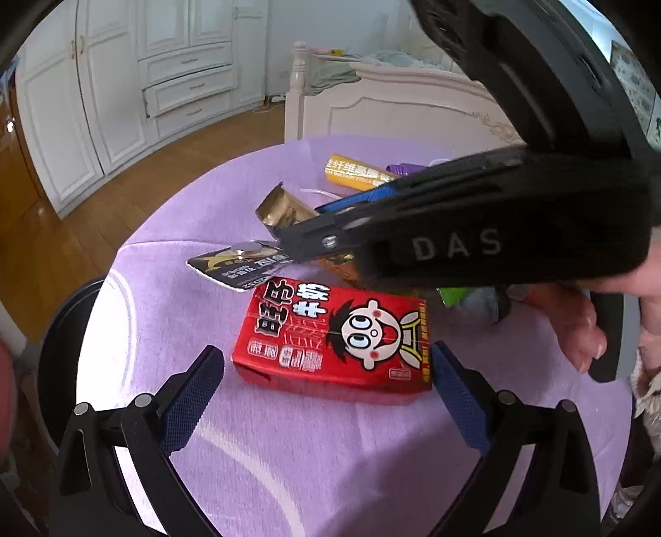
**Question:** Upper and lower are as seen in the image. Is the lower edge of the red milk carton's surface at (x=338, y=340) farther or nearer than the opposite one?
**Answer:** nearer

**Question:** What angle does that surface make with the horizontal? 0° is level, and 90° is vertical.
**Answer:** 4 deg

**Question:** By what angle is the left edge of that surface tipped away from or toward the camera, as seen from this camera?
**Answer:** 7 deg toward the camera

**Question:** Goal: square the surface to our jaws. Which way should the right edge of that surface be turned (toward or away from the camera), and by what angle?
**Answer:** turn it 3 deg toward the camera

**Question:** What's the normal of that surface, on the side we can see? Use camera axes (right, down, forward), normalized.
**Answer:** (0.08, -0.63, -0.78)

